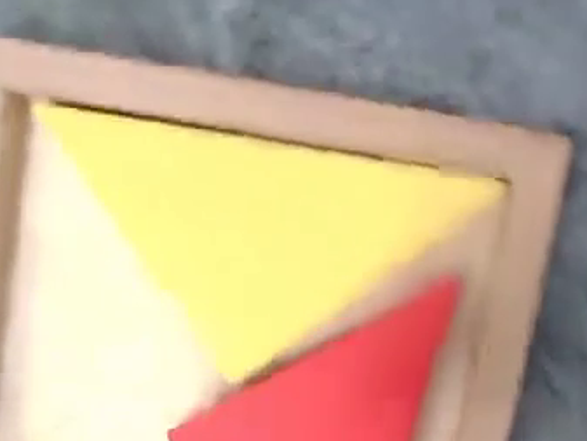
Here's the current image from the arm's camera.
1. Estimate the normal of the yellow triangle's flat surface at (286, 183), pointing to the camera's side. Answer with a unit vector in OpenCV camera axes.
x=-0.14, y=-0.01, z=-0.99
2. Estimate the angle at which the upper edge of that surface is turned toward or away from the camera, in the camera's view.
3 deg away.
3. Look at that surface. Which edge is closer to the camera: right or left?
Right.
